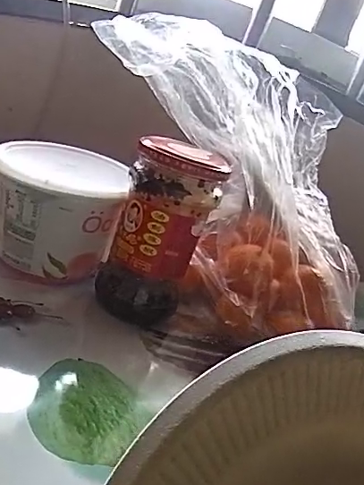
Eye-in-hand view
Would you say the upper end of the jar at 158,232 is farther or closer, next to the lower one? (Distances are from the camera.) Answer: Closer
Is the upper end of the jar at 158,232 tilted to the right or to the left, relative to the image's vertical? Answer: To the right
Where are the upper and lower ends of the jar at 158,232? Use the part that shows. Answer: 190,144 and 126,322
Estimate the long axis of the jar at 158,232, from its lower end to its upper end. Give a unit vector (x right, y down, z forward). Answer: x=0.34, y=-0.87, z=-0.35
